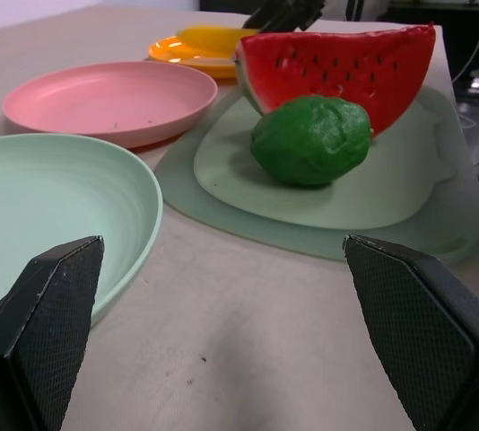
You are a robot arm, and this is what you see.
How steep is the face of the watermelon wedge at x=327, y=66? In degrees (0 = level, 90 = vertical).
64°
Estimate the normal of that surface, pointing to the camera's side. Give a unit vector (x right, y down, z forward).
x=-0.25, y=0.20, z=-0.95
